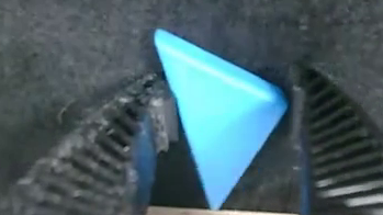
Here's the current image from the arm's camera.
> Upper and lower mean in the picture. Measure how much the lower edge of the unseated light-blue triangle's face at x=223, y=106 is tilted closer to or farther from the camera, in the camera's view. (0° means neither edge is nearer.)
farther by 23°
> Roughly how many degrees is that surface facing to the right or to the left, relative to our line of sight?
right by 6°
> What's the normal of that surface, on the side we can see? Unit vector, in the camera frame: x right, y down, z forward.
(0.04, 0.38, -0.92)
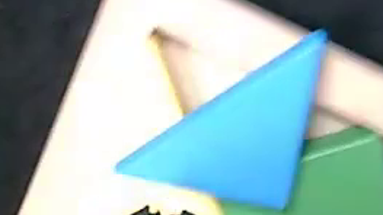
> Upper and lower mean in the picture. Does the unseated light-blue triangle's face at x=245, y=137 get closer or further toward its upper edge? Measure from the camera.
closer
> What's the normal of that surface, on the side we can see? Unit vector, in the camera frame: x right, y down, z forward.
(-0.12, 0.28, -0.95)
